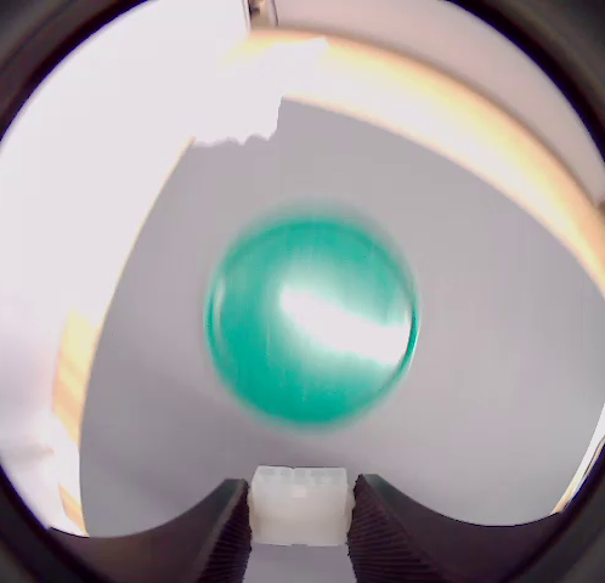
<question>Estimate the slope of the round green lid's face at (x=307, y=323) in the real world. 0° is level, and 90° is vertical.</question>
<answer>0°</answer>
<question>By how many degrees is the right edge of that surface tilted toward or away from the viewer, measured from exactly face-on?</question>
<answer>2° toward the viewer</answer>
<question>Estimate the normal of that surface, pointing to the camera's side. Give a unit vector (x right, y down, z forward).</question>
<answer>(-0.05, -0.16, -0.99)</answer>
